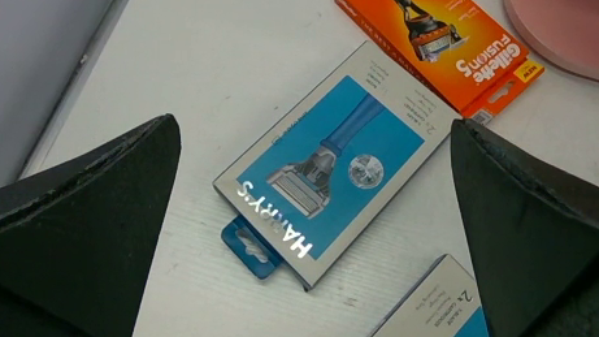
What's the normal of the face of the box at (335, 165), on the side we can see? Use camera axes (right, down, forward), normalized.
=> x=-0.01, y=-0.28, z=-0.96
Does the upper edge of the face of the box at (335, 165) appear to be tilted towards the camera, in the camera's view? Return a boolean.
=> false
